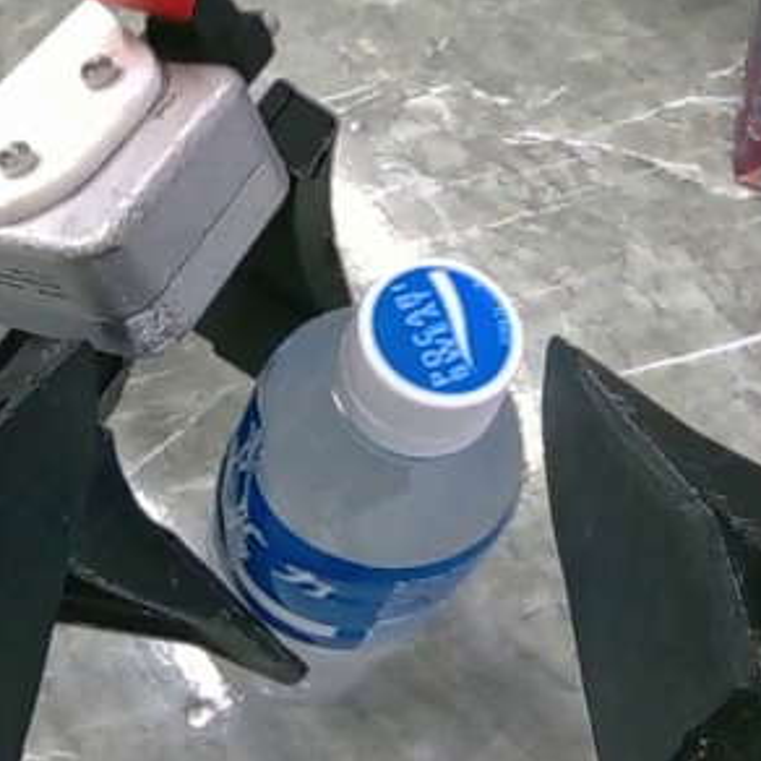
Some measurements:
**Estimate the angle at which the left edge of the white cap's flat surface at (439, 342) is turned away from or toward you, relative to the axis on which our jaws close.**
10 degrees toward me

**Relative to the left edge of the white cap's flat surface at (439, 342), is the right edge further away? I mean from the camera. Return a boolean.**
true

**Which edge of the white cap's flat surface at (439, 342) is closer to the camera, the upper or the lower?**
the lower edge

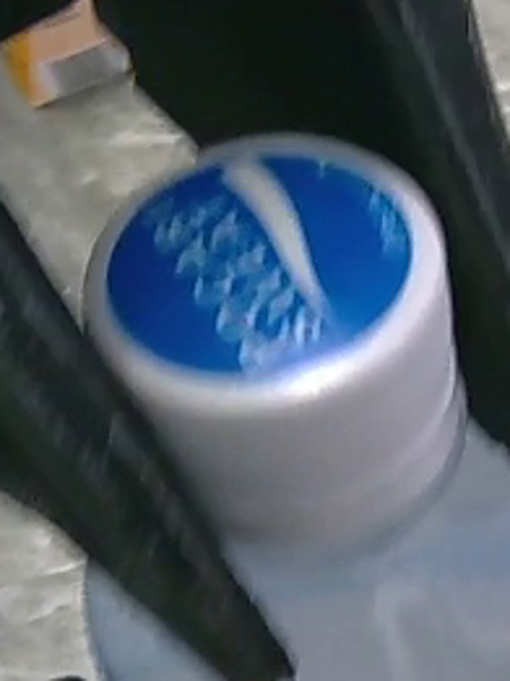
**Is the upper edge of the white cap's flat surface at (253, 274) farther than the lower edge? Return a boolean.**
true

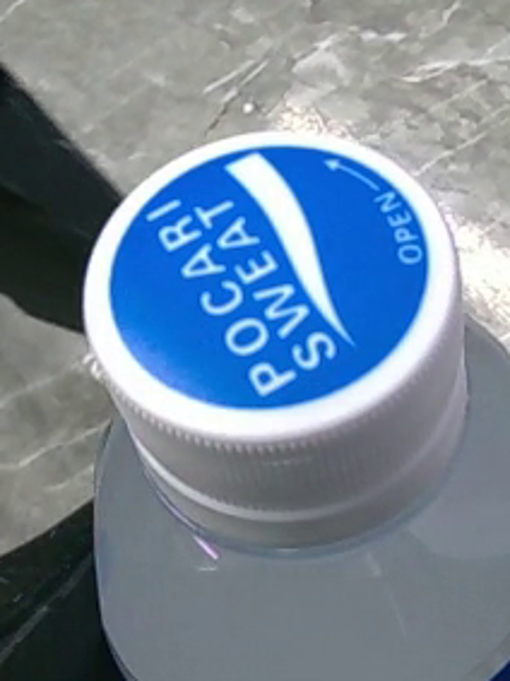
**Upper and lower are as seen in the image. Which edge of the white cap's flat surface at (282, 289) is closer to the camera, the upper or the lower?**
the lower edge

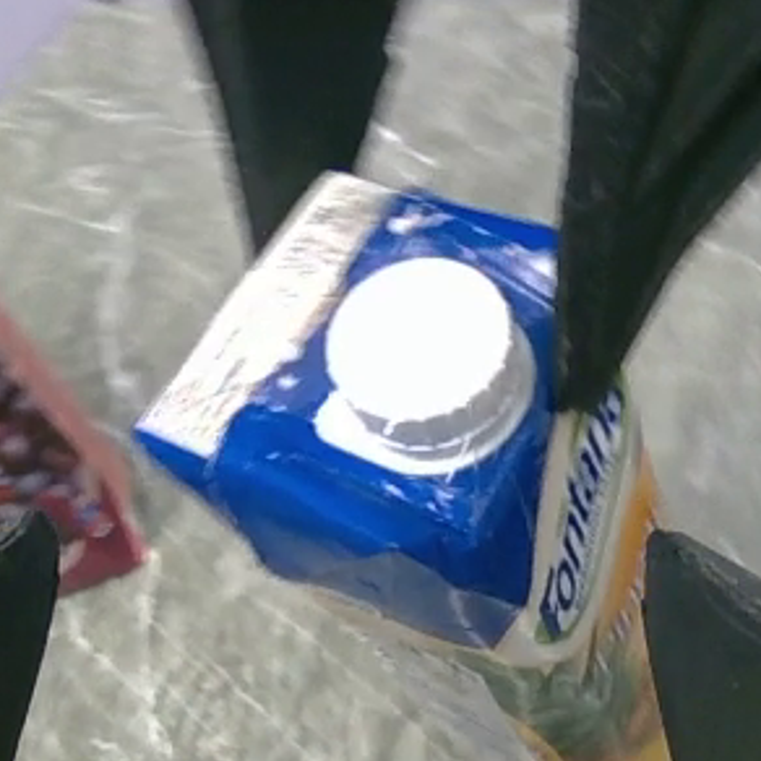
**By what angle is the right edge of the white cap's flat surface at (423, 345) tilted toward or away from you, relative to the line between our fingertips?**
14 degrees toward me

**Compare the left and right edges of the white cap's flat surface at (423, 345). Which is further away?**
the left edge

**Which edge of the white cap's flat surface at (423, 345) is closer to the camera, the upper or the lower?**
the lower edge

